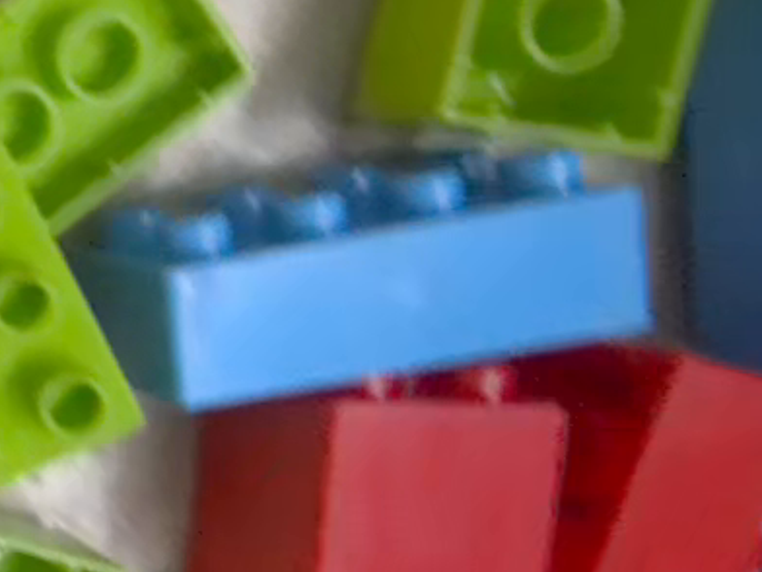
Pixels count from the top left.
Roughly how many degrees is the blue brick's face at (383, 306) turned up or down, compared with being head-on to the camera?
down by 11°
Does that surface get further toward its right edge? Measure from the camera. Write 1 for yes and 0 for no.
1
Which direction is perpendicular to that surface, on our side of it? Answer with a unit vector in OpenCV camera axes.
(0.56, 0.15, -0.81)
